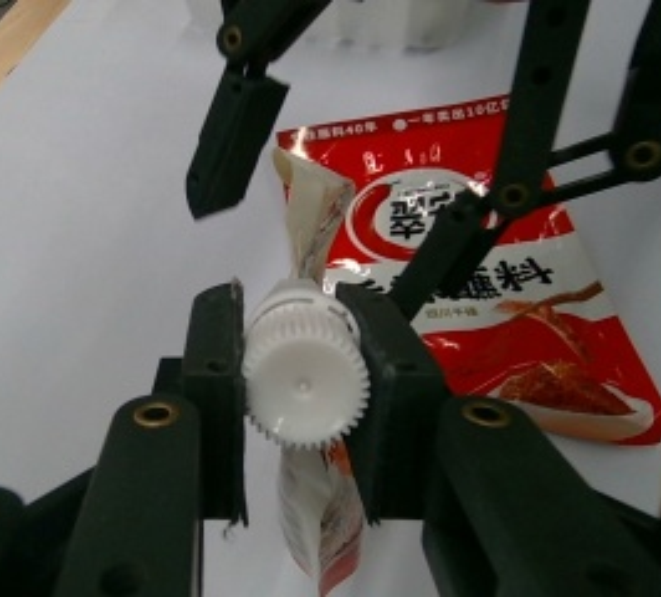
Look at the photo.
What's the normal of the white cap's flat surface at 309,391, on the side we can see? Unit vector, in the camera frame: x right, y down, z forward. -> x=0.09, y=0.11, z=-0.99
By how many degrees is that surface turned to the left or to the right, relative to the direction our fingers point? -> Left by 5°.
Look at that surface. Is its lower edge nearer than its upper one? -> No.
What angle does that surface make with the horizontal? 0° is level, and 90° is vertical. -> 35°.
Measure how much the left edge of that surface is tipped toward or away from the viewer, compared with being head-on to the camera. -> Toward by 3°.
